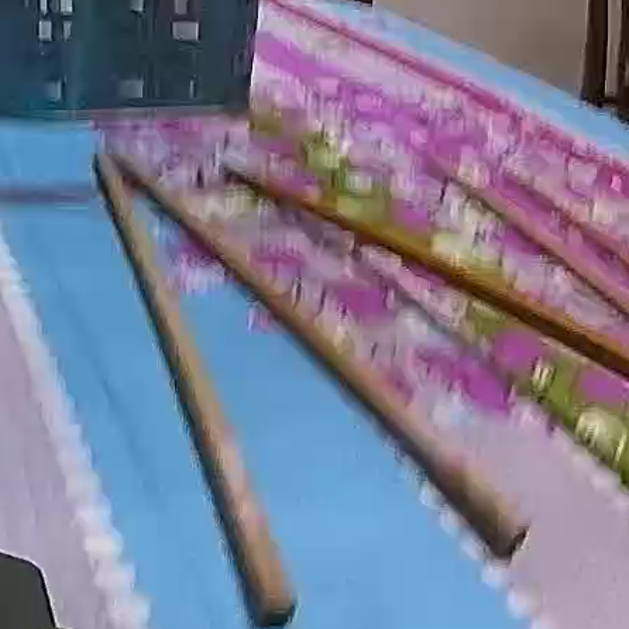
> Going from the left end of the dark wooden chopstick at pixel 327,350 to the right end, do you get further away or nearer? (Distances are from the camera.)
nearer
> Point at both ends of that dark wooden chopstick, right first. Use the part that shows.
516,548 and 123,162
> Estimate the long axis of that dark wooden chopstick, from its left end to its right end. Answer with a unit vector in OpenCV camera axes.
(0.55, 0.49, -0.68)
